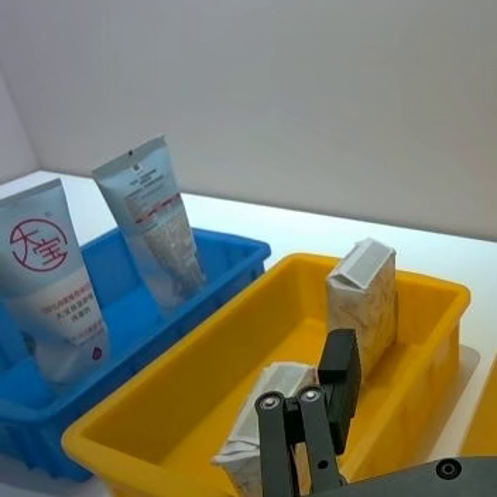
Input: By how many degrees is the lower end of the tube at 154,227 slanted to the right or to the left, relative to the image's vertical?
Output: To the right by 20°
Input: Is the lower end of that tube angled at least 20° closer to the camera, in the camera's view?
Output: No
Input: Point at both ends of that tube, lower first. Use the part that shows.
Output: 183,308 and 124,142
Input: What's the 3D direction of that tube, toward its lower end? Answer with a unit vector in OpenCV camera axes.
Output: x=0.16, y=0.77, z=0.62
